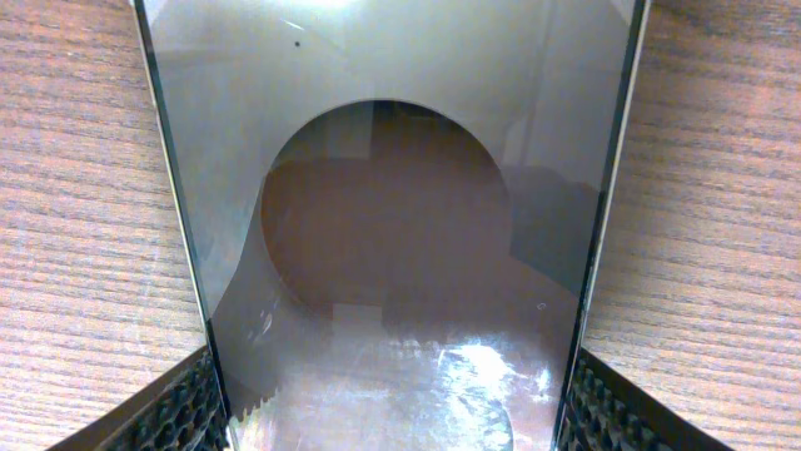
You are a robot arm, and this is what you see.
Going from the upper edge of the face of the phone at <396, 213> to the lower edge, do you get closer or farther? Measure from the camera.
Farther.
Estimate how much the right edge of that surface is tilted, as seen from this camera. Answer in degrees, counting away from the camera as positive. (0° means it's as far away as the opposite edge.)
-2
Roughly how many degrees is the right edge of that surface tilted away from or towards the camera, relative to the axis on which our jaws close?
1° towards.
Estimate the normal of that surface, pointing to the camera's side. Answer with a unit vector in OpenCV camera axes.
x=-0.03, y=0.37, z=-0.93
